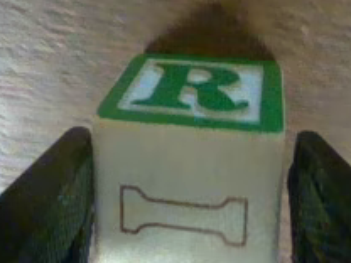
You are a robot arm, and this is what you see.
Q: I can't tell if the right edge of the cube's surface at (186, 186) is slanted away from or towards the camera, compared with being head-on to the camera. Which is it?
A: towards
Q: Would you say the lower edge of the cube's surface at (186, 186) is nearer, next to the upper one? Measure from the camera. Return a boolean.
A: false
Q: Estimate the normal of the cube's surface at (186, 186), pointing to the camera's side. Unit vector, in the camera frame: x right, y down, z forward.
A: (-0.14, 0.45, -0.88)
